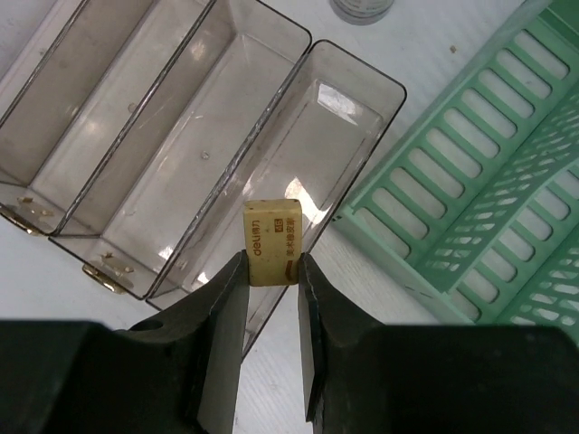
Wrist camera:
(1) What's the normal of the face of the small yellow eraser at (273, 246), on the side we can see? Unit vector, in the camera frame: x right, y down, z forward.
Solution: (0.06, 0.34, -0.94)
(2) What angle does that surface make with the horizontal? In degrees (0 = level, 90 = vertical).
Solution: 24 degrees.
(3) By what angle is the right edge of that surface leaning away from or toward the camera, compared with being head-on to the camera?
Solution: 1 degree away.
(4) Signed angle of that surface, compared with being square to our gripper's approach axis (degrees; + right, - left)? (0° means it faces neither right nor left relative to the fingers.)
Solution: 5
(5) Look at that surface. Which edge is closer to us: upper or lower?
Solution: Upper.
